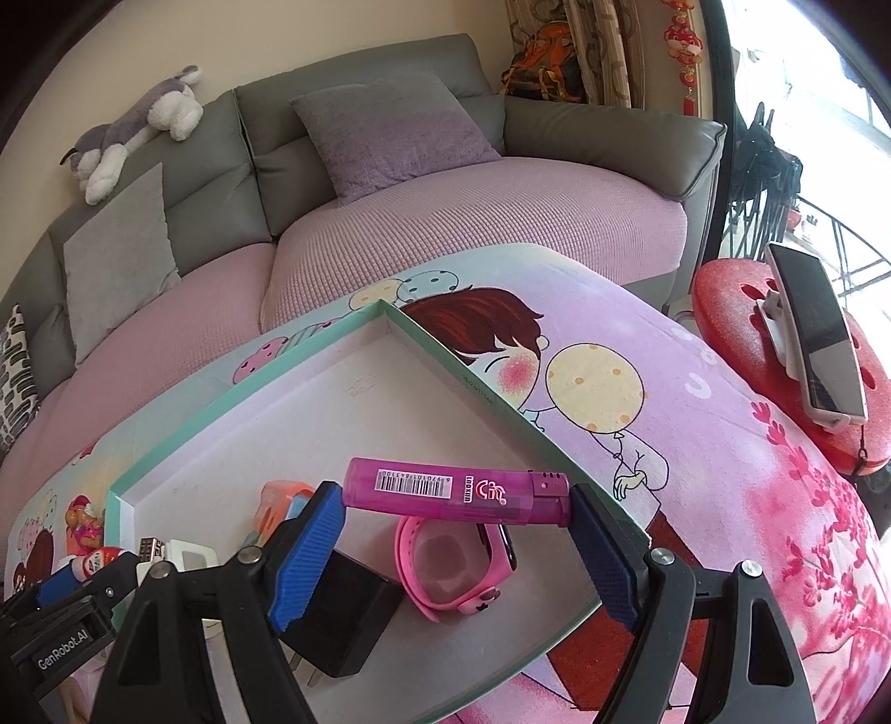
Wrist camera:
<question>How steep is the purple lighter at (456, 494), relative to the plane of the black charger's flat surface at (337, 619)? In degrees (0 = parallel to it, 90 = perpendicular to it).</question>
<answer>10°</answer>
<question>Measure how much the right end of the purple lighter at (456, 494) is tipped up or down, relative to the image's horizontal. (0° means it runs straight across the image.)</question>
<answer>5° down</answer>
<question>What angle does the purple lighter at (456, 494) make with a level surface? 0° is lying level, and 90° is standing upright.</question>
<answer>10°</answer>
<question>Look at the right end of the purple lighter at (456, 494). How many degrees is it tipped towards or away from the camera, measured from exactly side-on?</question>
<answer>2° towards the camera</answer>
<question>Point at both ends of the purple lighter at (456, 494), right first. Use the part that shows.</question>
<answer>(571, 501) and (343, 480)</answer>
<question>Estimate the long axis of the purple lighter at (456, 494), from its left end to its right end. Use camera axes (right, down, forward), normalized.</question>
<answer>x=0.99, y=0.06, z=-0.10</answer>
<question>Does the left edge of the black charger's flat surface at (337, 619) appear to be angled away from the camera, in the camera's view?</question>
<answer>Yes</answer>
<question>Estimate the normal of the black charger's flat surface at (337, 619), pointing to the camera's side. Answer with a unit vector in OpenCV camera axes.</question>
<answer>x=-0.21, y=-0.64, z=-0.74</answer>
